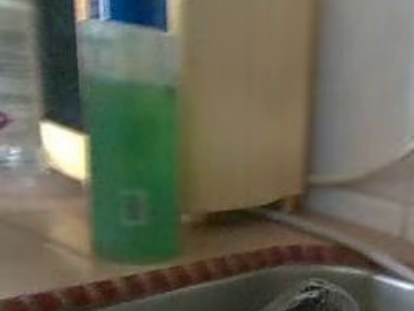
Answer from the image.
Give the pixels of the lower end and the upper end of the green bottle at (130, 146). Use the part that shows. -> (136, 262) and (124, 23)
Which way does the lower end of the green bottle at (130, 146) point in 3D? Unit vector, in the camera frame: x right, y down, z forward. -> [-0.02, 0.99, 0.15]
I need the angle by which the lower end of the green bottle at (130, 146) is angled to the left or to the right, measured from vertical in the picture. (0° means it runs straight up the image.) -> 3° to the right
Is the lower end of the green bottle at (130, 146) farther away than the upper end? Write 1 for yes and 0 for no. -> 1
